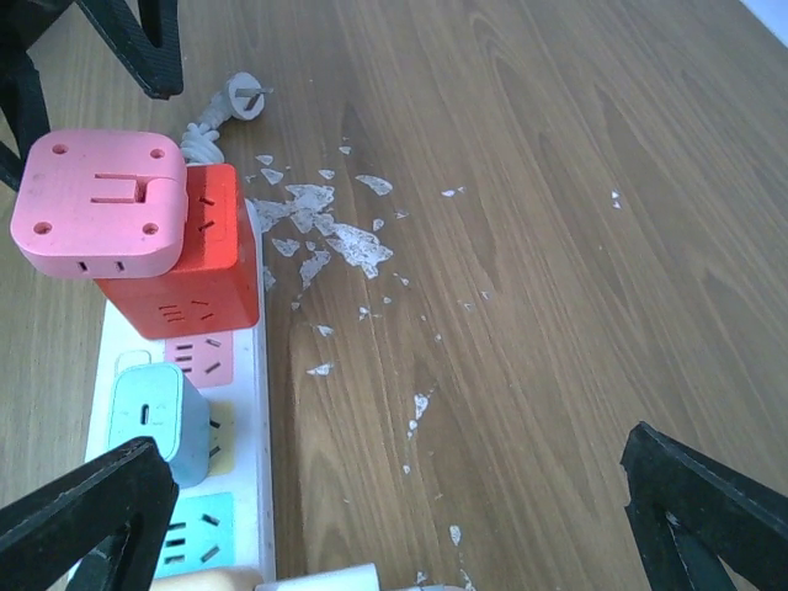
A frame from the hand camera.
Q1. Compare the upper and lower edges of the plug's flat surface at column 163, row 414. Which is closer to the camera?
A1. The lower edge.

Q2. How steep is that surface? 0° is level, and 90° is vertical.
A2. 2 deg.

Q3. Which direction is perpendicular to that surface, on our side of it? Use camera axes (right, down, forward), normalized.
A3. (0.04, -0.50, -0.86)

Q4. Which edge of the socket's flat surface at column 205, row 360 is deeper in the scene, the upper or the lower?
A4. The upper edge.

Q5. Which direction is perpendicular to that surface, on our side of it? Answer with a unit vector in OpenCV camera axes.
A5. (0.08, -0.42, -0.90)

